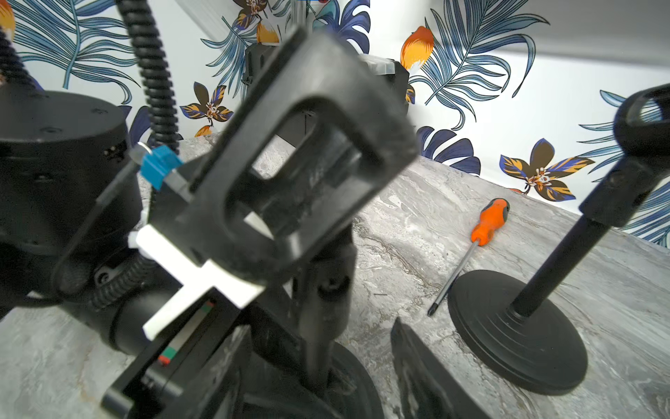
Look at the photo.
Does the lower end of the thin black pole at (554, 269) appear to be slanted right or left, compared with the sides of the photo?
Left.
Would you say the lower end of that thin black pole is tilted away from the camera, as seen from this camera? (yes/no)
Yes.
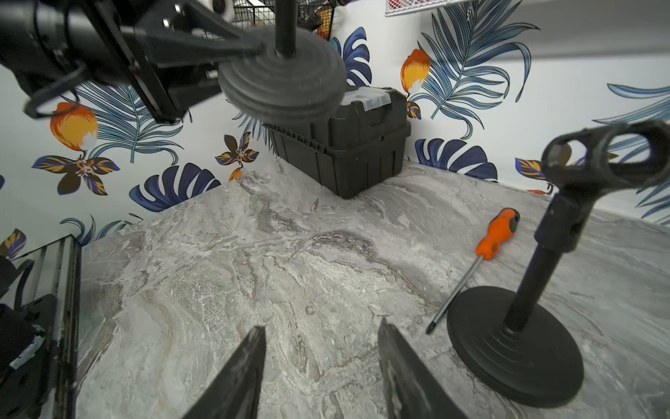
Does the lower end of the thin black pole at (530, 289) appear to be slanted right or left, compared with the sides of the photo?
Left.
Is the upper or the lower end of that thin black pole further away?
Lower.
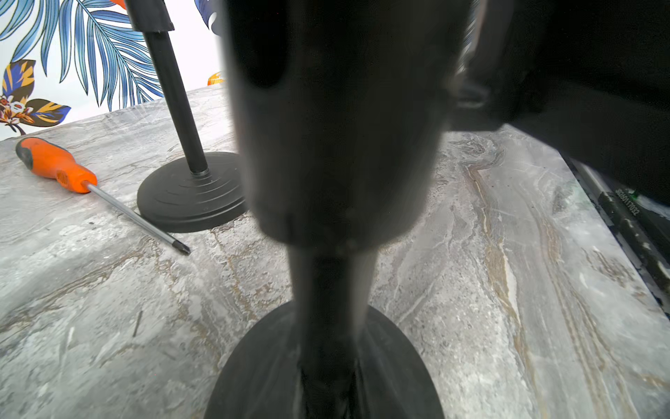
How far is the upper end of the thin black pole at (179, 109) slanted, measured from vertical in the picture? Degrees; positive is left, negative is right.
18
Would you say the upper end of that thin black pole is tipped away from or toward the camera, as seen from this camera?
Toward.
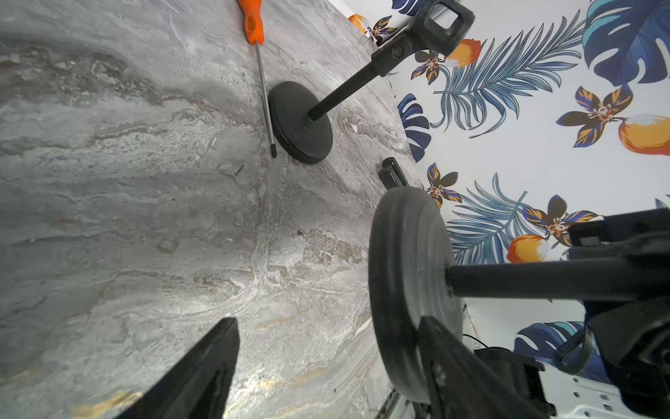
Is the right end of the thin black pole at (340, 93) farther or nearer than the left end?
Nearer.
